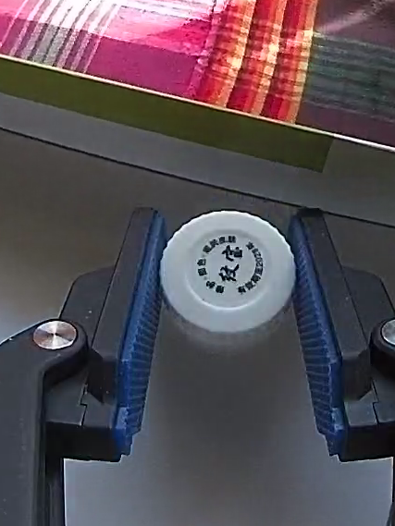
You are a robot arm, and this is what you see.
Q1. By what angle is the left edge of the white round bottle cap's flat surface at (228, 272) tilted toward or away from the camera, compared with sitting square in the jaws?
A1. 3° away

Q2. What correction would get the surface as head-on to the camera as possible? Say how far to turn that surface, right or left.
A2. turn it 2° right

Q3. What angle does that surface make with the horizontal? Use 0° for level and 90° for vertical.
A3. 5°

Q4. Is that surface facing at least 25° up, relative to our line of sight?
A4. no

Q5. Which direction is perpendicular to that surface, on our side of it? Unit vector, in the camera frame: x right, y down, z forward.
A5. [-0.08, -0.28, -0.96]

